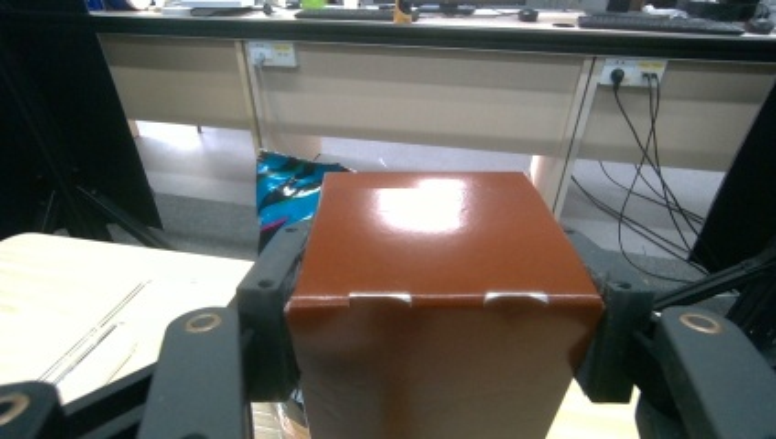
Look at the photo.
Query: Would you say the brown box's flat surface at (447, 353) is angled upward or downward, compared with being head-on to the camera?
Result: downward
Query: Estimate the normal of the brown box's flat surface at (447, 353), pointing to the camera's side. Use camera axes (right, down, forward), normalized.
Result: x=0.03, y=0.51, z=-0.86
